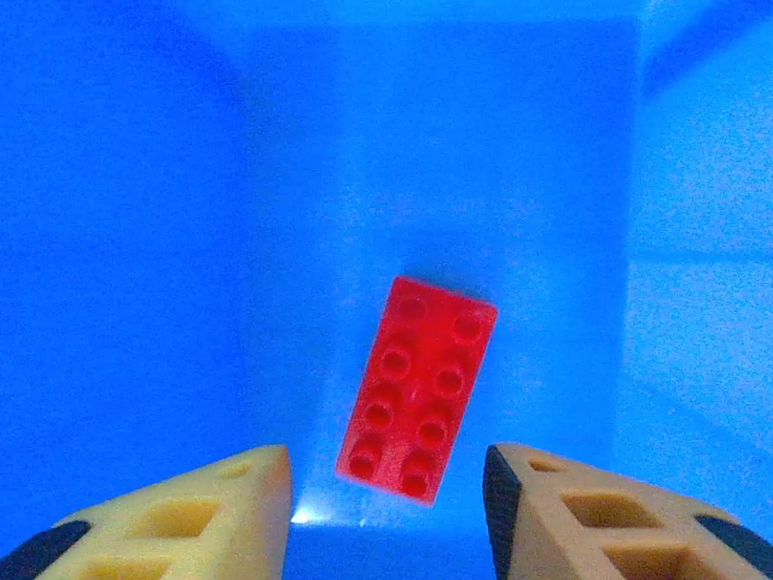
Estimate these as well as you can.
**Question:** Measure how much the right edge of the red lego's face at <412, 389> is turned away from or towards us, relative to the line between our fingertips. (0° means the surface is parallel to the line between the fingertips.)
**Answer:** towards us by 6 degrees

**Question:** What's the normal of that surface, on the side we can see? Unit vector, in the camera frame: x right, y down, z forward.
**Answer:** x=-0.11, y=0.06, z=-0.99

